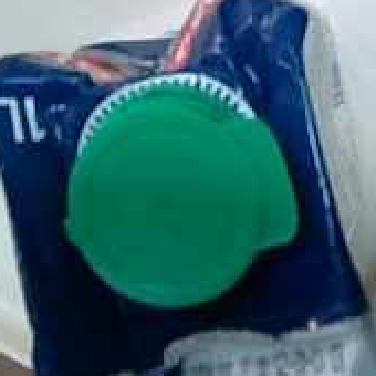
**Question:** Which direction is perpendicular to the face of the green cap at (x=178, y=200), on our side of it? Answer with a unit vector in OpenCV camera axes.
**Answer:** x=-0.29, y=0.24, z=-0.93

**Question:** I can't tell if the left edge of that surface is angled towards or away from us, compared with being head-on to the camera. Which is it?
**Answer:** Away from us

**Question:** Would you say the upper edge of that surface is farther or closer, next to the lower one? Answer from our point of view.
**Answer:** Closer

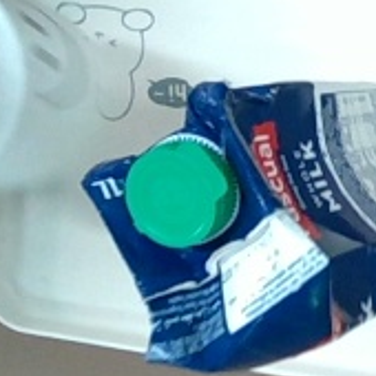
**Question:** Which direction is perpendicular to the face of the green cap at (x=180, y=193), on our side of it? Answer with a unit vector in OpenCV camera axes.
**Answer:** x=-0.59, y=0.17, z=-0.79

